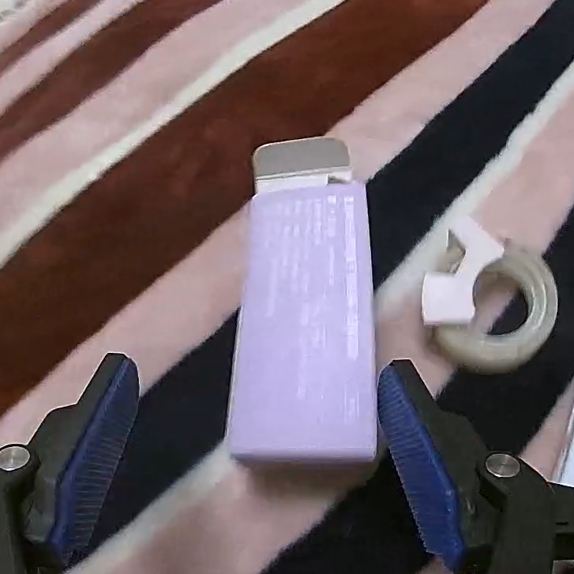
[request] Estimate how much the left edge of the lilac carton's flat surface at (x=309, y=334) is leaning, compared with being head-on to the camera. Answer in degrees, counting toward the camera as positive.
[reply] -9
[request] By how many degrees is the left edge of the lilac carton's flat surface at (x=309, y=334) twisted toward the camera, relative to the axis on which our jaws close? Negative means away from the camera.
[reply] -15
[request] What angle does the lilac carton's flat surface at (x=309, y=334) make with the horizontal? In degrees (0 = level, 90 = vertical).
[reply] 1°
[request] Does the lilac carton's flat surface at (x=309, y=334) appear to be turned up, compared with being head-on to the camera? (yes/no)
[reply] yes
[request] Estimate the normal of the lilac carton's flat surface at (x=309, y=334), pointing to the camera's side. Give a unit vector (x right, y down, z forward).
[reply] [-0.19, -0.49, -0.85]
